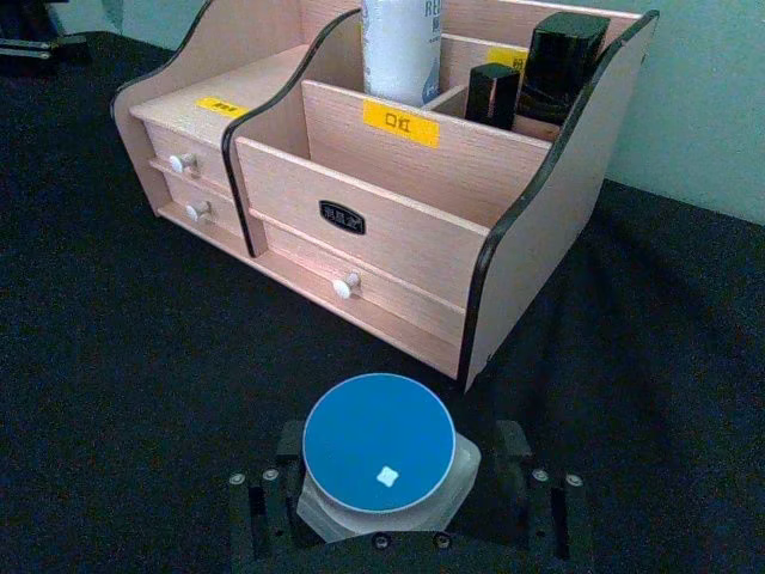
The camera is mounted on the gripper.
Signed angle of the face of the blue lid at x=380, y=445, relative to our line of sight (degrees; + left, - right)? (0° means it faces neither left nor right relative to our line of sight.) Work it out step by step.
Normal (right, down, forward): x=-0.03, y=-0.72, z=-0.70
Result: 2
